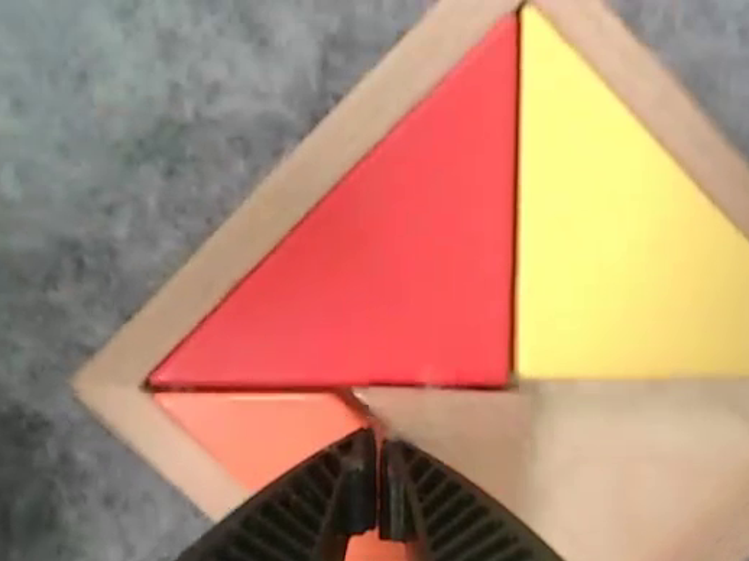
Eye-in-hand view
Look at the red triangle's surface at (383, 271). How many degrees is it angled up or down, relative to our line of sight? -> 3 deg down.
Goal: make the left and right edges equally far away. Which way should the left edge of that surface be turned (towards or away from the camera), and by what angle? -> Turn it 1 deg towards the camera.
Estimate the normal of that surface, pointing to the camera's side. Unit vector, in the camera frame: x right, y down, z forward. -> x=-0.04, y=0.06, z=-1.00
